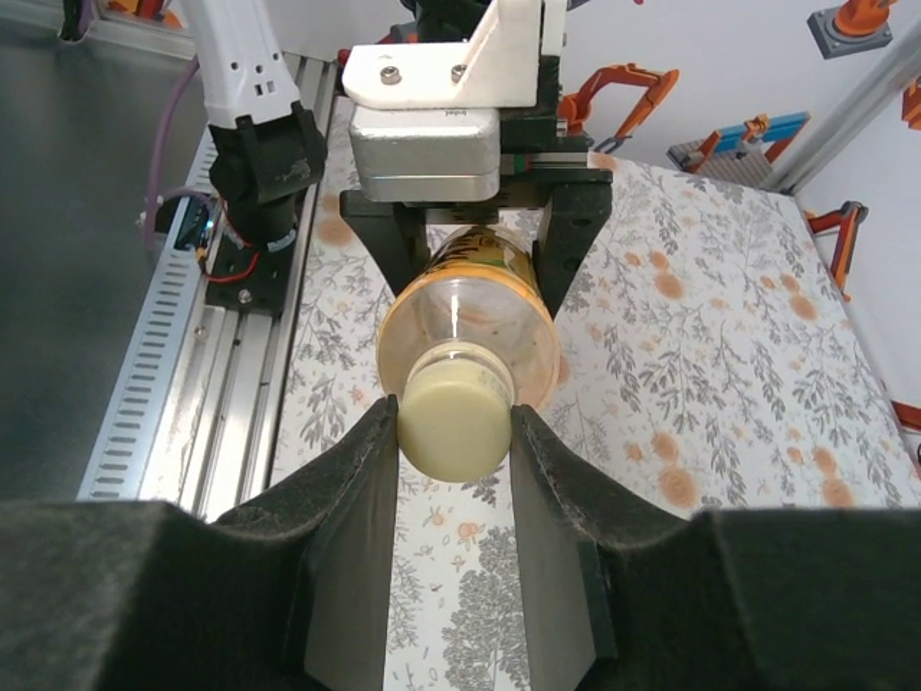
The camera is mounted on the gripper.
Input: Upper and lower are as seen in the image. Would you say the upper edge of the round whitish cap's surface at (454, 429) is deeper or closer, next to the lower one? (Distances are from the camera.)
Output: closer
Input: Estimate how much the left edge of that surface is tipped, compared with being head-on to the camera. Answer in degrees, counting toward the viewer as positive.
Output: -1
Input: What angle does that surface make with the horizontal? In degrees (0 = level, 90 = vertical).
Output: 51°
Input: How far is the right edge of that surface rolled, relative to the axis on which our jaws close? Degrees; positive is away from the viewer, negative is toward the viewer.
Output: 1
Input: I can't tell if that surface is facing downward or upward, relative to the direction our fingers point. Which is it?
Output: upward
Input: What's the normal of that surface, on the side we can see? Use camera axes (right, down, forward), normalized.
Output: (0.00, 0.29, -0.96)
